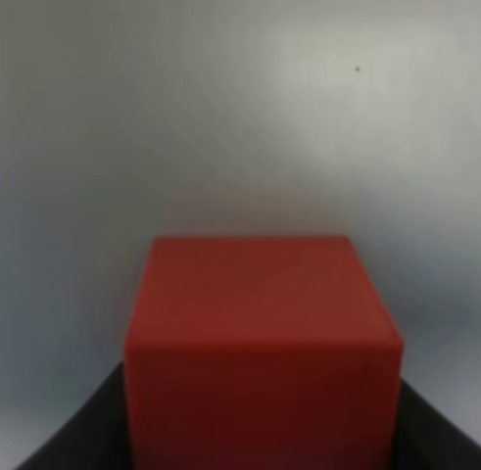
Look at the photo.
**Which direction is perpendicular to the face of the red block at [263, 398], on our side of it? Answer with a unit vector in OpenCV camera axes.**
[0.09, 0.34, -0.94]

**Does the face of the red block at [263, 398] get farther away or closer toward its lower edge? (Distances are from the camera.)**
farther away

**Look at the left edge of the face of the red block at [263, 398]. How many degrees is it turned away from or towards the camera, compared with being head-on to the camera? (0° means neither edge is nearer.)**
towards by 8°

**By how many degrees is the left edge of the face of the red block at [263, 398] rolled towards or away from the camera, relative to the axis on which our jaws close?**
towards by 5°

